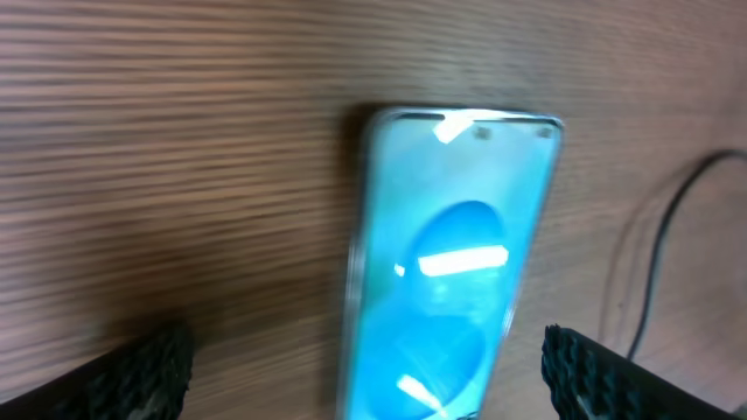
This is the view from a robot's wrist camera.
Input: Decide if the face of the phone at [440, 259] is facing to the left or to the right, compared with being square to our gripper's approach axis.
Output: To the right.
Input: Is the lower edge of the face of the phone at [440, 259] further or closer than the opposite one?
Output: Further.
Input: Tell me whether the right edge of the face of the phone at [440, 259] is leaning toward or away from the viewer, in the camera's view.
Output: Away from the viewer.
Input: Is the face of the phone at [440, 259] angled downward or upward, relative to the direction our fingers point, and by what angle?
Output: 1 degree upward.
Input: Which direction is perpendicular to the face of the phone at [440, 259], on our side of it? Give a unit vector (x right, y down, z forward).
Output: (0.40, 0.39, -0.83)
